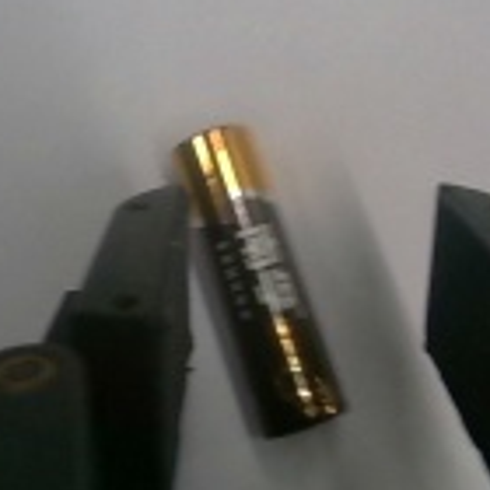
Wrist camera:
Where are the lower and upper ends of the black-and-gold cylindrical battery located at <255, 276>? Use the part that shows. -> <305, 426> and <207, 130>
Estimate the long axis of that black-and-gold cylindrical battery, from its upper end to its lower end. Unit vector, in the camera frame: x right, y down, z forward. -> (0.31, 0.94, -0.13)
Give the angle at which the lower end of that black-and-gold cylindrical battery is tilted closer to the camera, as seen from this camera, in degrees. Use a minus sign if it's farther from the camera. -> 5
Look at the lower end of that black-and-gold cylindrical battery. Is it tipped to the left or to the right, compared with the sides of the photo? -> right
